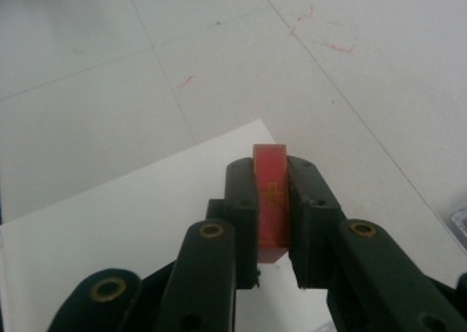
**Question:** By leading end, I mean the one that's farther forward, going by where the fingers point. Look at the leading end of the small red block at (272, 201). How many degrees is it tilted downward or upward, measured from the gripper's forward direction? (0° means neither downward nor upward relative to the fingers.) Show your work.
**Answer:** Ends: upper (271, 144); lower (274, 262)
Axis, lower to upper (right, down, forward): (0.04, -0.88, 0.48)
Fingers: (0.02, -0.31, 0.95)
Result: up by 43 degrees

